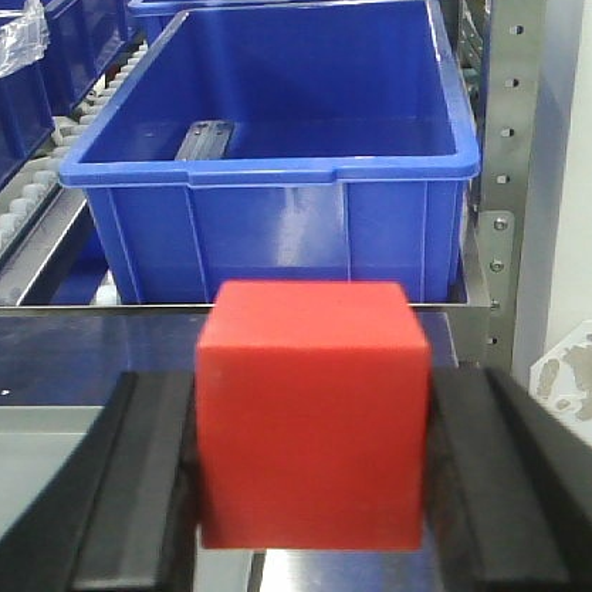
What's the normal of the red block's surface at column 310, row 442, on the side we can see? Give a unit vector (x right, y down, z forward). [0.07, 0.49, -0.87]
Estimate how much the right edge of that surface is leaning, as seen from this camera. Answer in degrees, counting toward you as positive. -6
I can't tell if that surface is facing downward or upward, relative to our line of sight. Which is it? Downward.
